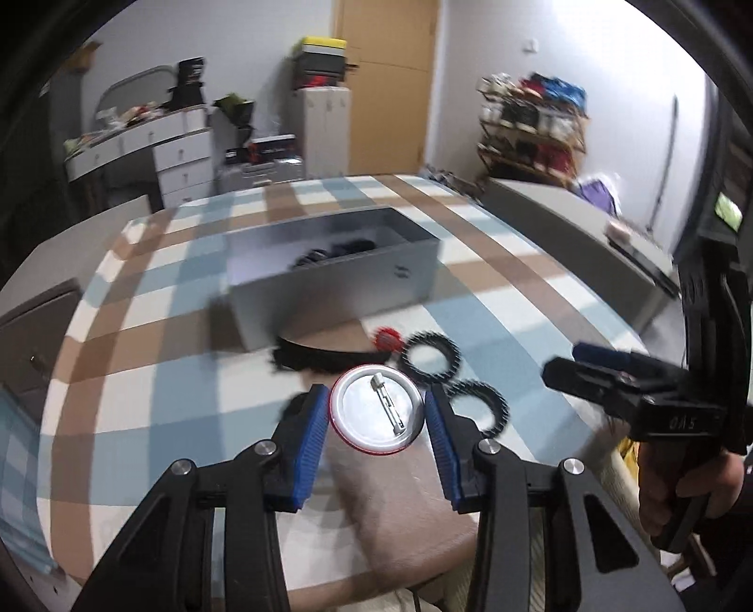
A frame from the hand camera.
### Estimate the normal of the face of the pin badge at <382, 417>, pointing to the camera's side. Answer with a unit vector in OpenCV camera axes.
(0.06, -0.66, -0.75)

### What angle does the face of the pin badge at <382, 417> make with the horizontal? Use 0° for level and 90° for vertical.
9 degrees

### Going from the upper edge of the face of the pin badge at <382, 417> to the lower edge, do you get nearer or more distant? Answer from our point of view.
Nearer

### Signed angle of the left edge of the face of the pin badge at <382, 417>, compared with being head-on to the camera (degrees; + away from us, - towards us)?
-5

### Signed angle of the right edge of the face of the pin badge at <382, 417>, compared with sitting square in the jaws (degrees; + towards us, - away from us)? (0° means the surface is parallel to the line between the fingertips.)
-3

